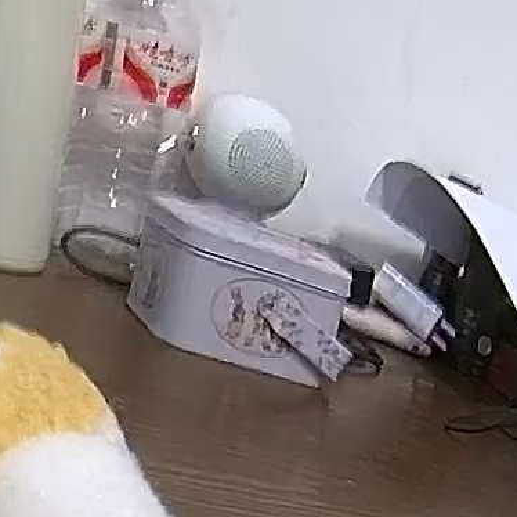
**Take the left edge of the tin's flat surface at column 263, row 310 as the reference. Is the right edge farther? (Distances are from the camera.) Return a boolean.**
True

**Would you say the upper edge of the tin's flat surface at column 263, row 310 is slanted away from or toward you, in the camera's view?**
Toward me

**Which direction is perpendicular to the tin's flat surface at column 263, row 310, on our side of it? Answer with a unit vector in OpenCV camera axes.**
x=0.40, y=0.15, z=-0.91

